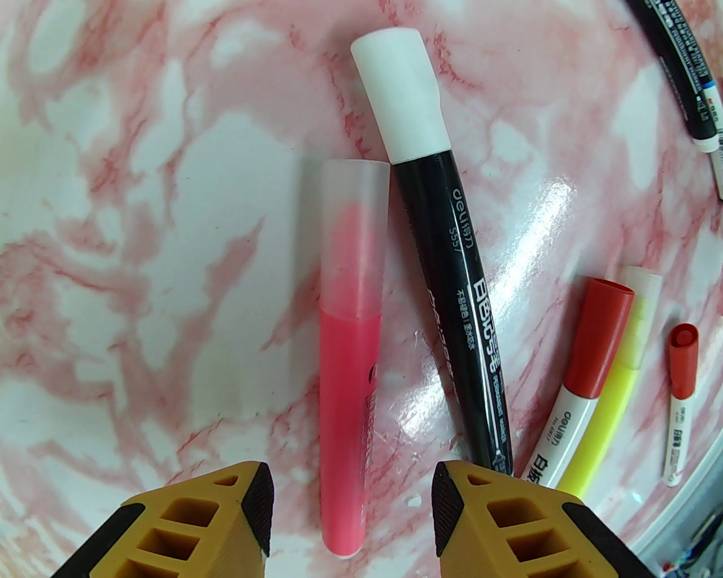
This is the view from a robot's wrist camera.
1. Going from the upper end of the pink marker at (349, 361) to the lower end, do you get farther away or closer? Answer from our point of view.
Farther away.
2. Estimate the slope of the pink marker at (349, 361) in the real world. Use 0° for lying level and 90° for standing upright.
3 deg.
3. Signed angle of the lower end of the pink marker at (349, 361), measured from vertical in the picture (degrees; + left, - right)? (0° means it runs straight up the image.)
3
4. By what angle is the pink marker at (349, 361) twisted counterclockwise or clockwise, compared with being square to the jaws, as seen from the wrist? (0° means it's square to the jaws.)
Clockwise by 2 deg.
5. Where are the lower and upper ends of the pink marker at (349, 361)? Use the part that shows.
(340, 556) and (358, 160)
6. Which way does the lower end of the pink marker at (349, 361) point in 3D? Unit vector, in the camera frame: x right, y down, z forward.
(-0.05, 0.97, 0.23)
